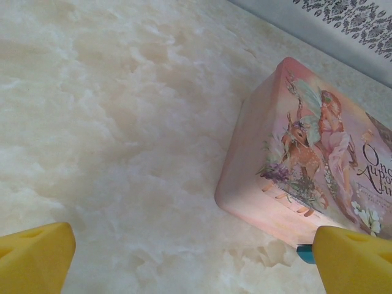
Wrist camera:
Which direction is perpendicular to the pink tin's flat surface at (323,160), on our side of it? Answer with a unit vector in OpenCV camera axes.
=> (0.45, -0.40, -0.80)
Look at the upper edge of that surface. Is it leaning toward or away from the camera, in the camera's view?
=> away from the camera
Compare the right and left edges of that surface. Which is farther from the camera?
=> the right edge
